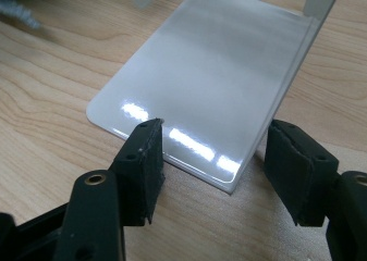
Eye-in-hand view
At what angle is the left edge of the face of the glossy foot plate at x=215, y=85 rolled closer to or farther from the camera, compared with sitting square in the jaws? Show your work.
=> Normal (right, down, forward): [-0.05, -0.48, -0.87]
Line between the fingertips: [1.00, 0.01, -0.04]
Result: Farther by 1 degree
